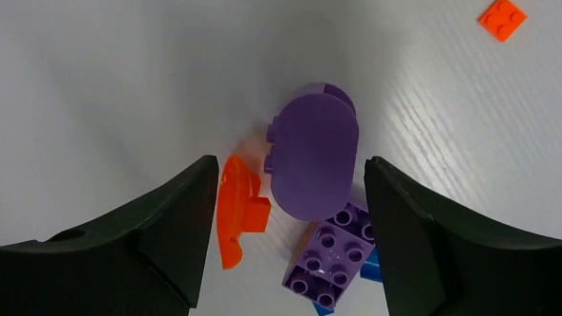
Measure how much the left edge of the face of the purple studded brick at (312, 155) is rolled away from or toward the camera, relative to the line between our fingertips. away by 6°
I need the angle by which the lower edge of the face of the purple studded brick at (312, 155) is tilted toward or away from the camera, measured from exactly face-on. away by 19°
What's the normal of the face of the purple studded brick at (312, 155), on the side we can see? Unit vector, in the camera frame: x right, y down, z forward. x=-0.13, y=0.34, z=-0.93
